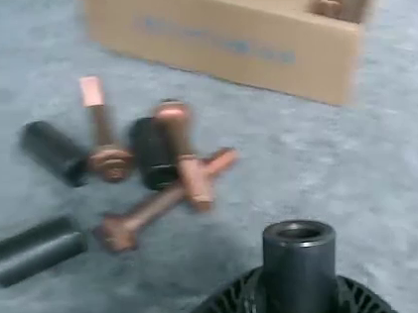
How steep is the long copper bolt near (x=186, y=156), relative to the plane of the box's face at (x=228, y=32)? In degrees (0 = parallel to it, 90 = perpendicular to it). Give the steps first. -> Ends: upper (x=168, y=99); lower (x=203, y=211)
Axis, lower to upper (right, down, forward): x=-0.21, y=-0.64, z=0.74
Other normal: x=-0.34, y=0.75, z=-0.56
Result: 56 deg
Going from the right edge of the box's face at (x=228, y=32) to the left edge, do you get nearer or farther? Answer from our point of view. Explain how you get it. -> Normal (right, down, forward): x=-0.34, y=0.75, z=-0.56
Result: farther
